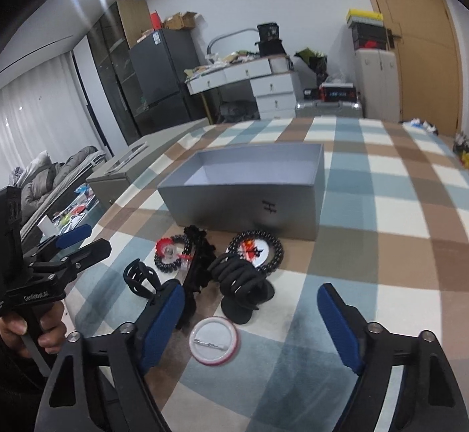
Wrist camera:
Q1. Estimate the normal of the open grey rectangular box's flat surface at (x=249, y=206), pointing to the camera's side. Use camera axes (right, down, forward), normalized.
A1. (-0.41, 0.64, -0.65)

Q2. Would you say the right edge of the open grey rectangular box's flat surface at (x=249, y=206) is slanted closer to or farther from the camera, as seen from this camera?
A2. closer

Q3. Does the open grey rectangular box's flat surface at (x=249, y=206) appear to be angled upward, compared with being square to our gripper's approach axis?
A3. nope

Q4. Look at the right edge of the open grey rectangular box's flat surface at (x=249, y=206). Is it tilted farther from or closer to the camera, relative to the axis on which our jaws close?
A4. closer

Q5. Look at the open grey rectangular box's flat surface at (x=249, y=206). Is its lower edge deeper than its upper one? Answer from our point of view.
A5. yep

